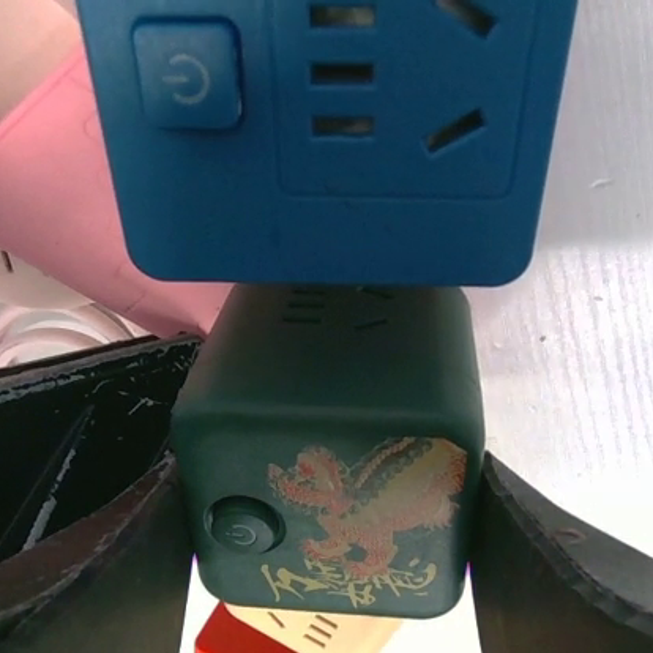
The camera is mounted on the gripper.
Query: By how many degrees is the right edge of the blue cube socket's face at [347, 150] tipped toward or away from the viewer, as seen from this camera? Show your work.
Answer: Normal (right, down, forward): x=-0.08, y=0.48, z=-0.88
Result: 3° toward.
